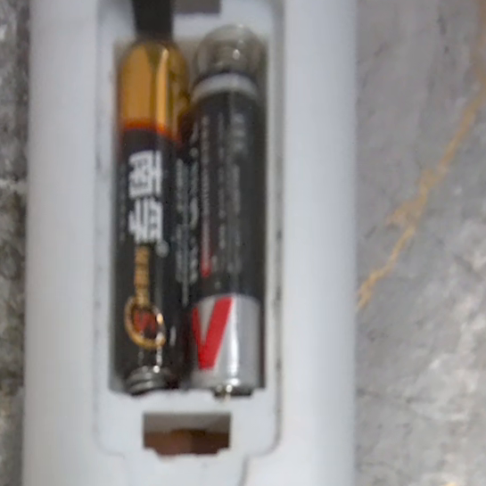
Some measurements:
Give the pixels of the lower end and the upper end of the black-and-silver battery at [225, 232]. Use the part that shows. [227, 396] and [222, 27]
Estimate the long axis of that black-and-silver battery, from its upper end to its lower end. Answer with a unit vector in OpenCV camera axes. x=0.04, y=0.87, z=-0.49
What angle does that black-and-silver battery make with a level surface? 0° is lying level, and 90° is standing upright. 8°
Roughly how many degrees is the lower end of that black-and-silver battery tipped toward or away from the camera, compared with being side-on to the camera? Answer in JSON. {"direction": "toward", "degrees": 32}
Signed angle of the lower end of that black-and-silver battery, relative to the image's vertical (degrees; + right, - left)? 1
